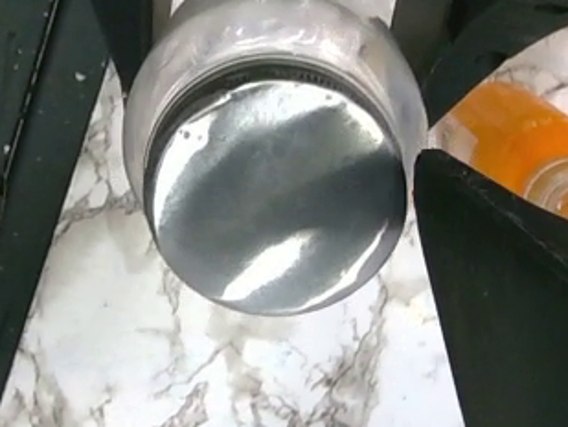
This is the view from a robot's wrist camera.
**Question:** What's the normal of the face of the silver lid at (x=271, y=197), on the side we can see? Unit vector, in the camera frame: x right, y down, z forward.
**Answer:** [0.00, 0.43, -0.90]

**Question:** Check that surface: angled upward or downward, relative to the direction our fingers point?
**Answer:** Up

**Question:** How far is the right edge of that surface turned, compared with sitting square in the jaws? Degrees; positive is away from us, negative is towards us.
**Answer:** -4

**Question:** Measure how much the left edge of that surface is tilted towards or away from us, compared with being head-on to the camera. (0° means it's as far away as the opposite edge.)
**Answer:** Away by 1 degree

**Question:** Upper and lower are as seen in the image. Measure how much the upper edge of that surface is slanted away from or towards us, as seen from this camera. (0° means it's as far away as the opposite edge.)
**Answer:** Towards by 24 degrees

